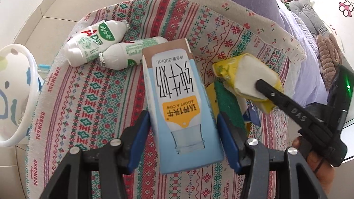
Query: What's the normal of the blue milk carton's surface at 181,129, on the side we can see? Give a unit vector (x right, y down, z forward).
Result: (-0.08, -0.26, -0.96)
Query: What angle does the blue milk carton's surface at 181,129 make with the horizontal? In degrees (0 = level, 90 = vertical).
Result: 30 degrees.
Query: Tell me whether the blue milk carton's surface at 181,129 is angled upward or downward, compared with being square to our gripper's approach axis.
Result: Up.
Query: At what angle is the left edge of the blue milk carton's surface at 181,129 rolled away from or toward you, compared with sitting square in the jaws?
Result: Away by 3 degrees.
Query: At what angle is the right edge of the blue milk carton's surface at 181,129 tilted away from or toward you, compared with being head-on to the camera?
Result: Toward by 3 degrees.
